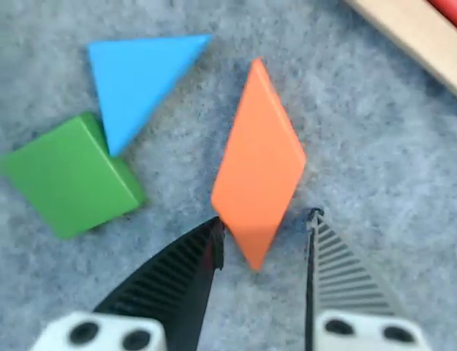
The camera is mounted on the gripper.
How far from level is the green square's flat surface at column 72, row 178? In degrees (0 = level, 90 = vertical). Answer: 1°
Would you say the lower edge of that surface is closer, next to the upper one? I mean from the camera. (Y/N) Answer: N
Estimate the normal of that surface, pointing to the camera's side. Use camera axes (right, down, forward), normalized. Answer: (-0.06, 0.39, -0.92)
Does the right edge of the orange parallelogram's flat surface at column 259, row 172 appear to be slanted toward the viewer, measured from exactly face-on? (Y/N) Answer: Y
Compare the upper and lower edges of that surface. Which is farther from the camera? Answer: the lower edge
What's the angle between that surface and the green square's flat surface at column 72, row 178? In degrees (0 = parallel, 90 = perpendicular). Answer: 10°
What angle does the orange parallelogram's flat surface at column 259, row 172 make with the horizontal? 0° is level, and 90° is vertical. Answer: 9°
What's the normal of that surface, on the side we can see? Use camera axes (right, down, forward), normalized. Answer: (-0.21, 0.45, -0.87)
